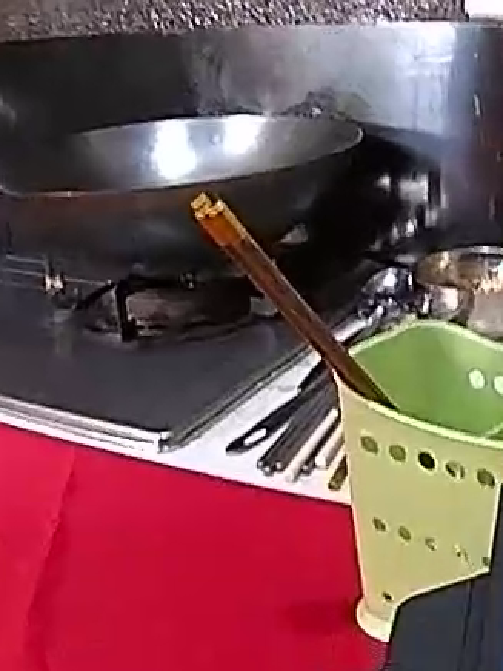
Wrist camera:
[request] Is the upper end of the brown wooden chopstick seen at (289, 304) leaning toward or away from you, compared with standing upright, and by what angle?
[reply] 16° toward
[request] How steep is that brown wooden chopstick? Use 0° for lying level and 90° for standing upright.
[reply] 55°
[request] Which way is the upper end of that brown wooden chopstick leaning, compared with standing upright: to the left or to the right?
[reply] left
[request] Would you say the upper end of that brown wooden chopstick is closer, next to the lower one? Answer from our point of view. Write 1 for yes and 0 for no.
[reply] 1
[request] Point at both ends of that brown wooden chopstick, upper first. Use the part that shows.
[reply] (196, 194) and (386, 412)
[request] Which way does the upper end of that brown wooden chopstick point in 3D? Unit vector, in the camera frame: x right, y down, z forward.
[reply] x=-0.60, y=-0.64, z=-0.48
